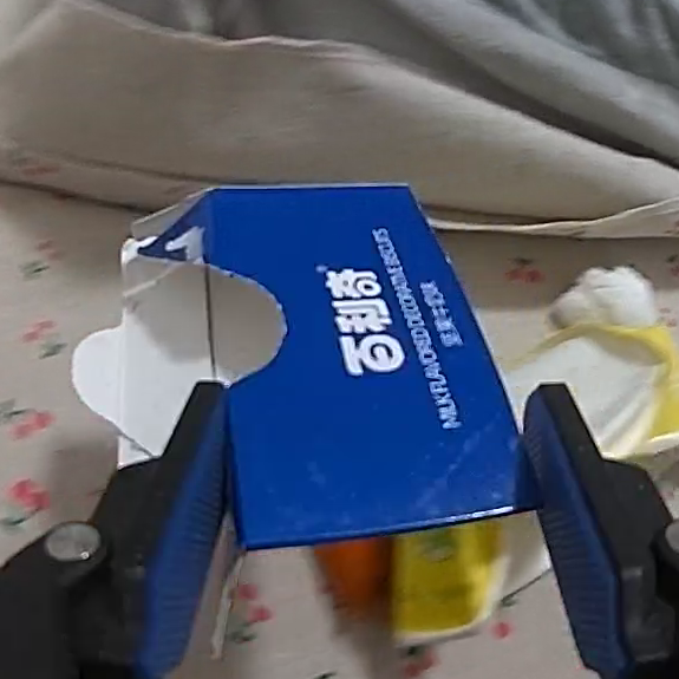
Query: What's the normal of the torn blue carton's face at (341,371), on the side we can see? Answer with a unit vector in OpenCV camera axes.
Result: x=0.09, y=-0.61, z=-0.79
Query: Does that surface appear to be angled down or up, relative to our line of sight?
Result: up
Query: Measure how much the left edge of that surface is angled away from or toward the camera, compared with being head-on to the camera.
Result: toward by 7°
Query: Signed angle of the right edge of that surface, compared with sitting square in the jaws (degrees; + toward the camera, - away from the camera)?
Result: -7
